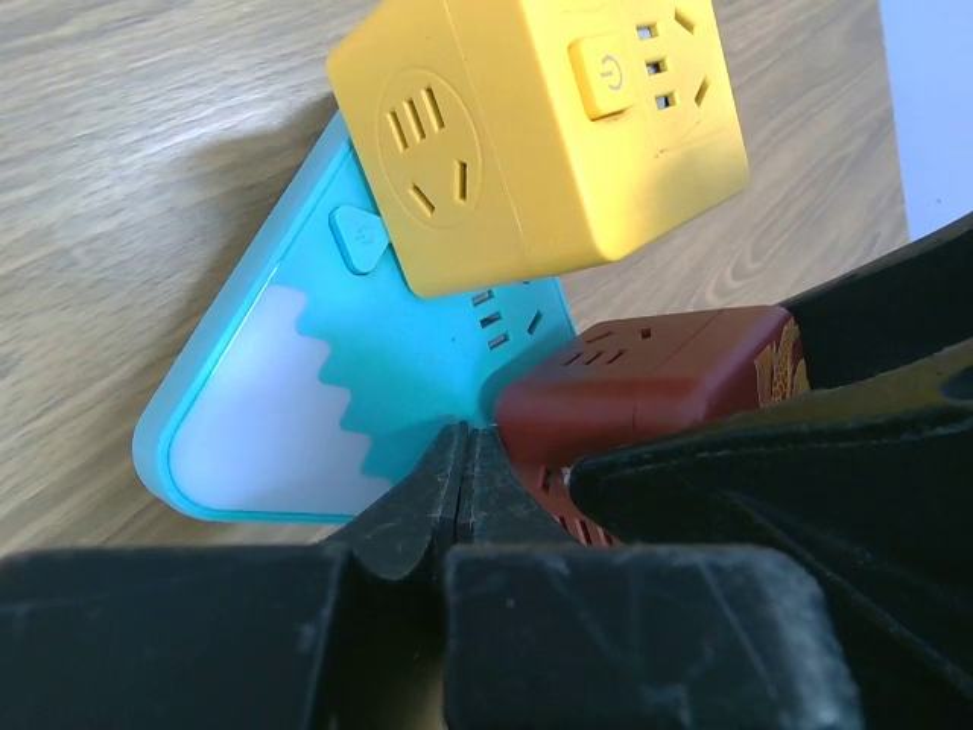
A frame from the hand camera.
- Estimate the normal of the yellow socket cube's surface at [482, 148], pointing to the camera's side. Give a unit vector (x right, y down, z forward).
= x=-0.59, y=0.45, z=-0.67
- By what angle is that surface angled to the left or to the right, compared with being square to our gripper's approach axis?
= 37° to the left
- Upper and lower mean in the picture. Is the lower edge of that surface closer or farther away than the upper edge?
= farther away
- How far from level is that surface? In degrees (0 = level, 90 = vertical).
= 78°
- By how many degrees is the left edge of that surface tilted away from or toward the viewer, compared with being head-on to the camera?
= 37° away from the viewer
